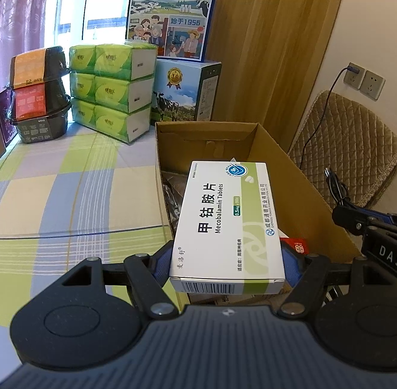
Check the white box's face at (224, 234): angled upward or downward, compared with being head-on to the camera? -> Upward.
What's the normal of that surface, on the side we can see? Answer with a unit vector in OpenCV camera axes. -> (-0.08, -0.73, -0.68)
